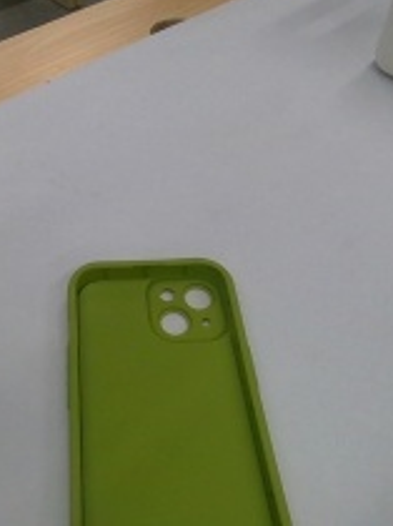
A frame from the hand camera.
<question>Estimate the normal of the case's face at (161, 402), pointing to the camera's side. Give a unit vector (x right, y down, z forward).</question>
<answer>[0.14, -0.60, -0.79]</answer>
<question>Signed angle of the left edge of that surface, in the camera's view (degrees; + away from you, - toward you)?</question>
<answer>-6</answer>
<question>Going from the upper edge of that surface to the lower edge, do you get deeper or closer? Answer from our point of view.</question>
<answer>closer</answer>
